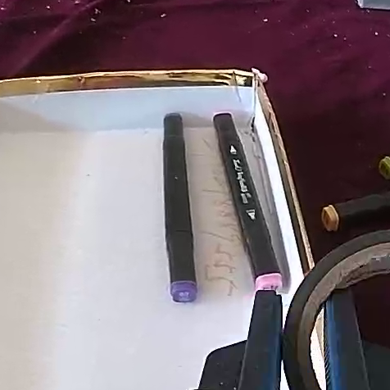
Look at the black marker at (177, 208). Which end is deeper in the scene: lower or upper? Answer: The upper end
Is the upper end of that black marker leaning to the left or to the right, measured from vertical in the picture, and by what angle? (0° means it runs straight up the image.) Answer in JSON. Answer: {"direction": "left", "degrees": 3}
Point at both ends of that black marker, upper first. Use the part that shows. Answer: (173, 114) and (184, 302)
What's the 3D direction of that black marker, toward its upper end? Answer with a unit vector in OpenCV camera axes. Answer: [-0.06, -0.70, 0.71]
